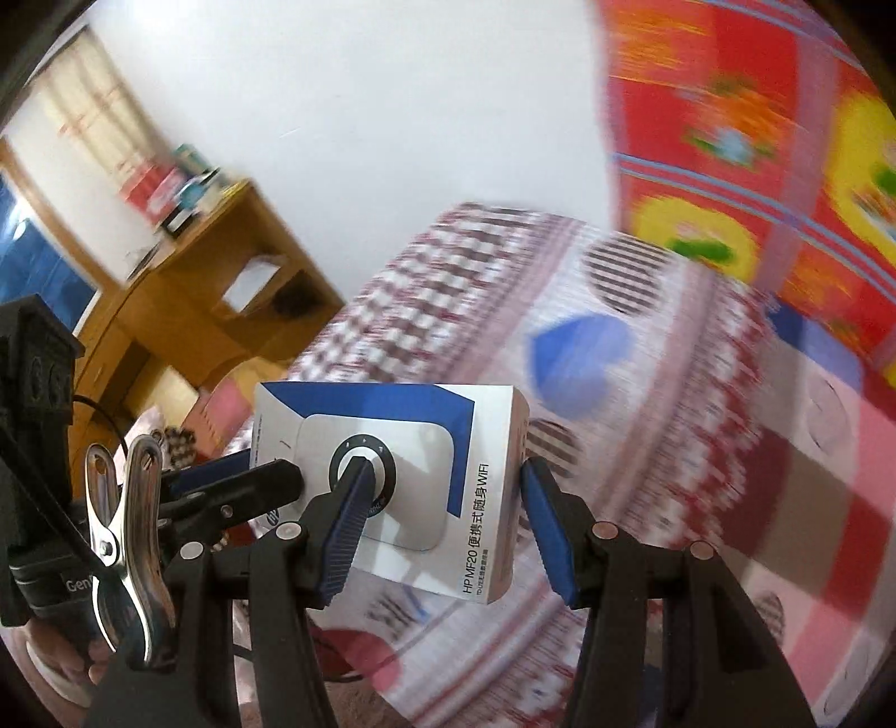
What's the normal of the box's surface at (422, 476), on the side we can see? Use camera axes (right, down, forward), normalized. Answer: (-0.40, -0.24, -0.89)
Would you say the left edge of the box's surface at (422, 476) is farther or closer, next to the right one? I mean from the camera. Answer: farther
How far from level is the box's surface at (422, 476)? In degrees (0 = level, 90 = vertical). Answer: 17°
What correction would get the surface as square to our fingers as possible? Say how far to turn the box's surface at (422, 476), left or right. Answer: turn it 26° right
